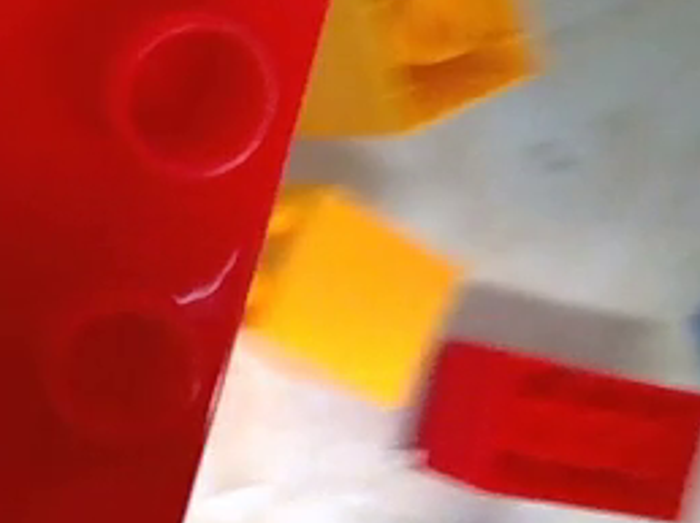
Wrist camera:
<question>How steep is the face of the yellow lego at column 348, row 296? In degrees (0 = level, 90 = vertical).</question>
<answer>0°</answer>
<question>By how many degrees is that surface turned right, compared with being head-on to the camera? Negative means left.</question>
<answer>39</answer>
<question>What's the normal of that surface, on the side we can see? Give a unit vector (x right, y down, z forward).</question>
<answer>x=0.63, y=0.11, z=-0.77</answer>
